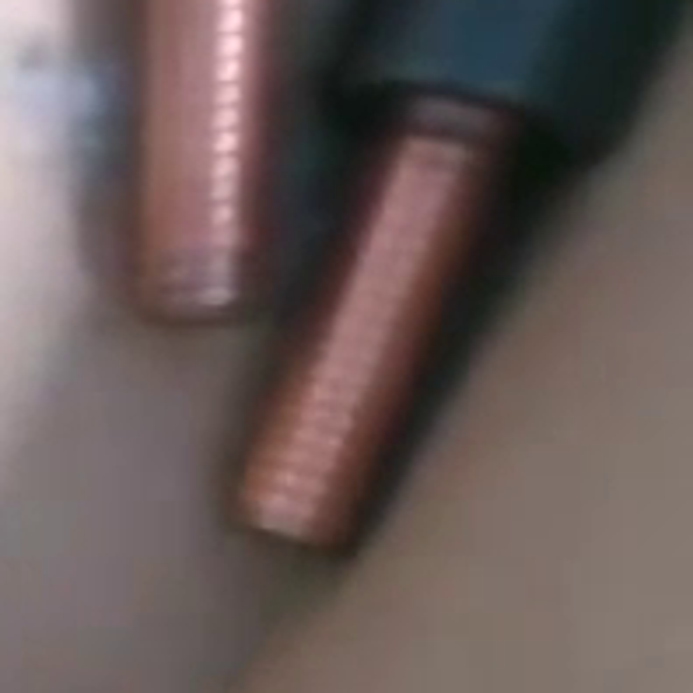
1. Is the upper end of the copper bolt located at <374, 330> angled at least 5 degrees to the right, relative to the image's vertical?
Yes
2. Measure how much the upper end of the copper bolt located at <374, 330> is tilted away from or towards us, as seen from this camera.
8 degrees away
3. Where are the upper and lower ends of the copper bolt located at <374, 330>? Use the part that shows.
<470, 102> and <284, 538>
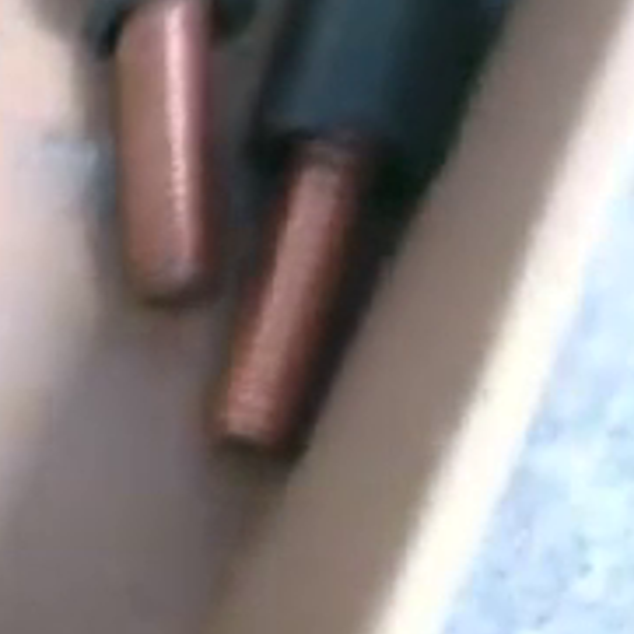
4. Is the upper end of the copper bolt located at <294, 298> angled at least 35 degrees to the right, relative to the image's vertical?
No
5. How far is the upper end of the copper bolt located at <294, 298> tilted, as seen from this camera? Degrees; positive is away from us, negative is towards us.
9
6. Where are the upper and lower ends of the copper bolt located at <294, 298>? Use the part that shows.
<339, 142> and <251, 448>
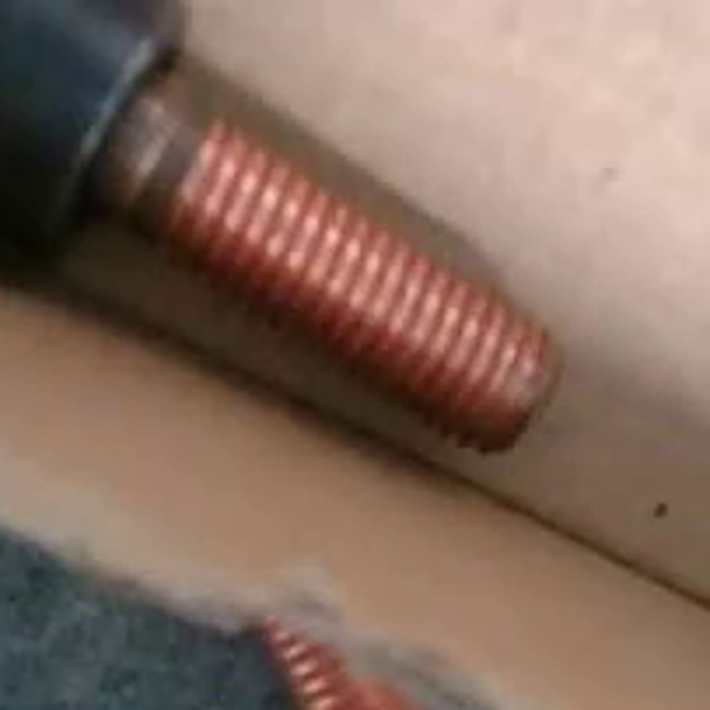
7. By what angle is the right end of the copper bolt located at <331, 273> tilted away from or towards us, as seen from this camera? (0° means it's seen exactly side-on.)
7 degrees away
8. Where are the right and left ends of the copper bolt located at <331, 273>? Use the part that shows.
<537, 408> and <113, 128>
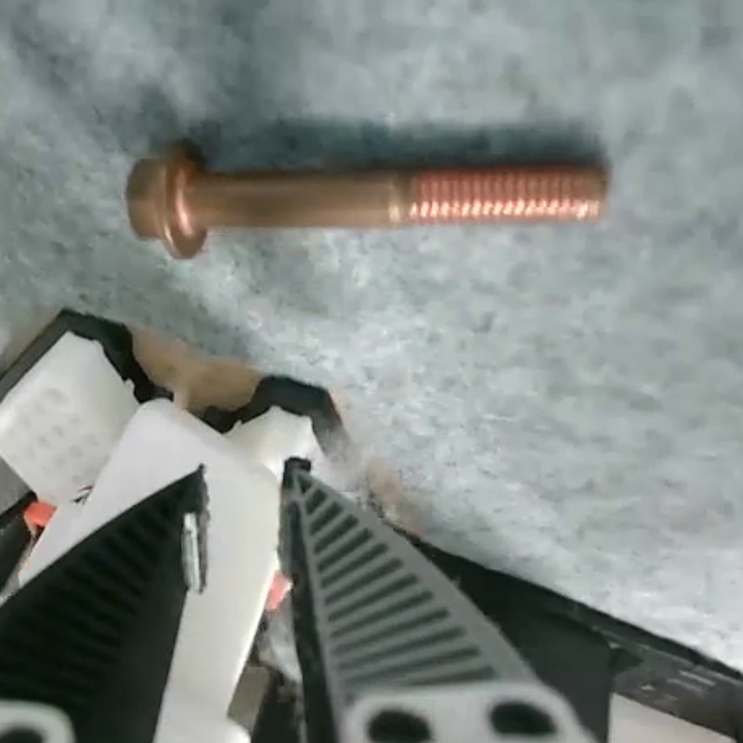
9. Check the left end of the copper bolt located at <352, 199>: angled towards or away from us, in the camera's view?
Away
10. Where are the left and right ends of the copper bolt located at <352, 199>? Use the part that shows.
<127, 204> and <605, 194>
